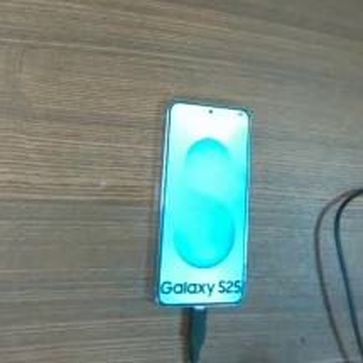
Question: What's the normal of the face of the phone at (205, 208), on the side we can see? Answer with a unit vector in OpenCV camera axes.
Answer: [0.37, 0.00, -0.93]

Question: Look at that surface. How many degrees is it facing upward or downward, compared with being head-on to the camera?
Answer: 3 degrees downward.

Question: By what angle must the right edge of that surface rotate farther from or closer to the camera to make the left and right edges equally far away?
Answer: Turn it 24 degrees closer to the camera.

